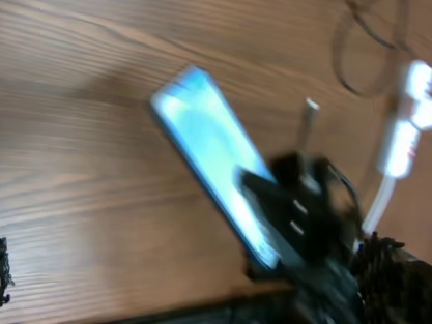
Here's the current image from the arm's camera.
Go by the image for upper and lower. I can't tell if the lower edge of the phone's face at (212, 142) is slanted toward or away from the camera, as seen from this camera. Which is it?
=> Toward.
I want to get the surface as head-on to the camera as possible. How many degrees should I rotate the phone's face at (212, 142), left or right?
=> Turn it 48 degrees left.
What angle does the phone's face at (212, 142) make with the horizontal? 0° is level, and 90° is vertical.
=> 32 degrees.
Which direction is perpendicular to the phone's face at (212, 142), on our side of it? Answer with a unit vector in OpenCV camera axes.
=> (0.73, -0.20, -0.66)
